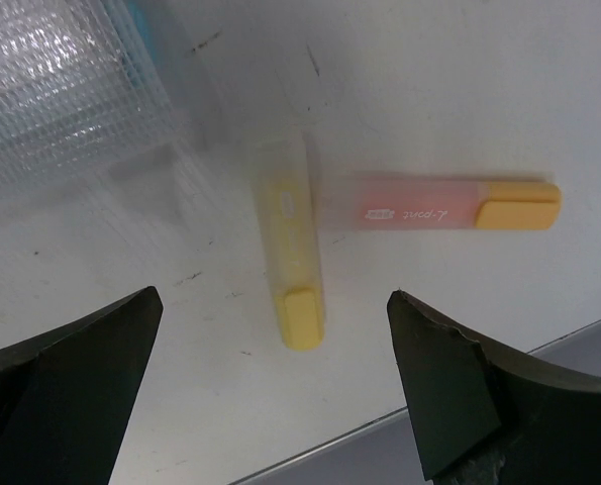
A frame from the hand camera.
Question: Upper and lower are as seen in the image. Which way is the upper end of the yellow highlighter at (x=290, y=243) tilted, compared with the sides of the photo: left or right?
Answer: Left.

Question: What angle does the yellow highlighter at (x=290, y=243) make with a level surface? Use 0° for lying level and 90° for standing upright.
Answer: 13 deg.

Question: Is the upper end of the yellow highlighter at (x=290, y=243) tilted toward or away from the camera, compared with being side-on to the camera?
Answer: Toward the camera.

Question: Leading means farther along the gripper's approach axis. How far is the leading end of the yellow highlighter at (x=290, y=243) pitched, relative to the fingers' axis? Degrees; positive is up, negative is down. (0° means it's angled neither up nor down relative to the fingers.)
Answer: 63

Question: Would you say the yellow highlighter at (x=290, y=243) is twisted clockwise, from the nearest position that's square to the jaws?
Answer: No.

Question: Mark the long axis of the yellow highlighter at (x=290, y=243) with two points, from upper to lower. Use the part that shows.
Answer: (x=273, y=135) and (x=306, y=350)

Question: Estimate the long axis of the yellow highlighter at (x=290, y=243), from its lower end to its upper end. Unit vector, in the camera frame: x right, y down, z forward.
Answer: [-0.13, -0.91, -0.39]

